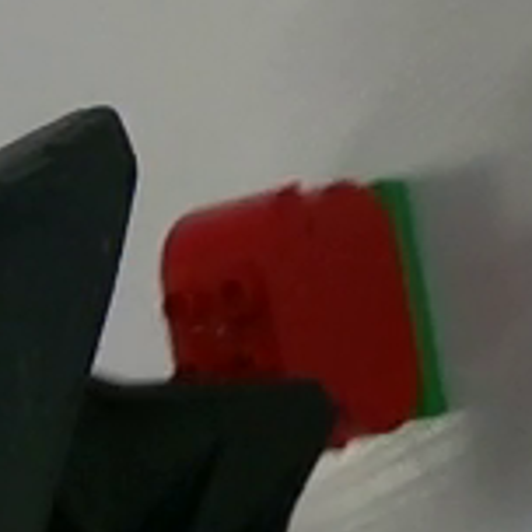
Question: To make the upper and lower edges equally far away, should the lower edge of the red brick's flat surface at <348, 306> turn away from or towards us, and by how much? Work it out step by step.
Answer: Normal (right, down, forward): [0.73, -0.07, -0.68]
Result: turn it 5 degrees away from us

